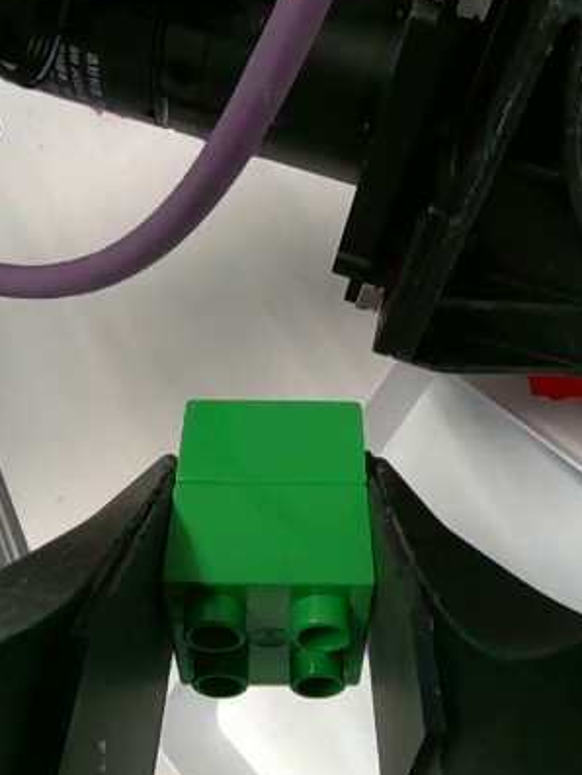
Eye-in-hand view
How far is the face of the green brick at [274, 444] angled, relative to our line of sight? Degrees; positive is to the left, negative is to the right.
2
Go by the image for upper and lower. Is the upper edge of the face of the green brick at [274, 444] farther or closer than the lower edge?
farther
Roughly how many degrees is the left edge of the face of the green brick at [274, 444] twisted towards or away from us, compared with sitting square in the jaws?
0°
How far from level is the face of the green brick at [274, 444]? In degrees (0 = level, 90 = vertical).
41°
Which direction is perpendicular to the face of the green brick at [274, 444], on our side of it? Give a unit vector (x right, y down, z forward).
(-0.01, -0.65, -0.76)
